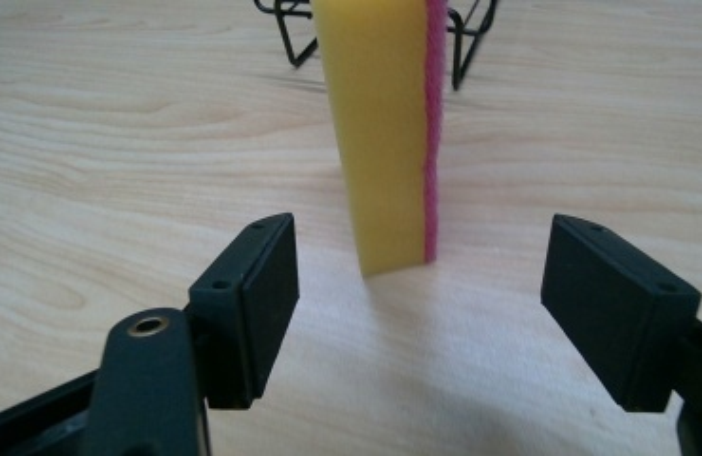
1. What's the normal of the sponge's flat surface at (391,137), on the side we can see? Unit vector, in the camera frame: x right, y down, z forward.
x=0.13, y=0.75, z=-0.65
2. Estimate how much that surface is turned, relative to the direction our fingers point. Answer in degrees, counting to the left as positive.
-12
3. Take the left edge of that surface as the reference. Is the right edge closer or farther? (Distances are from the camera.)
farther
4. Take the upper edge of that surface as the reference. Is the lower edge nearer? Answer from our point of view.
no
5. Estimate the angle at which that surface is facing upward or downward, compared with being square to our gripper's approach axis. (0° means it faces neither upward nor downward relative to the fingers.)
31 deg down
